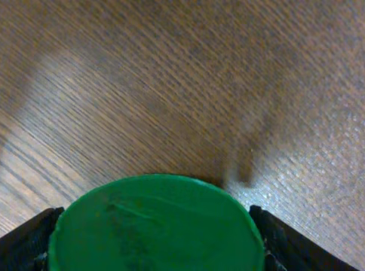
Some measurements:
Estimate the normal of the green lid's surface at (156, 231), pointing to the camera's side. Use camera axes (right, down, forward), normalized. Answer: (0.14, -0.68, -0.72)
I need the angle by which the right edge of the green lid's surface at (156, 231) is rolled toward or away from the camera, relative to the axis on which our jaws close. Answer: away by 3 degrees
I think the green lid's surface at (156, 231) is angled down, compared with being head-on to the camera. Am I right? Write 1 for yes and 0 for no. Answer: 0
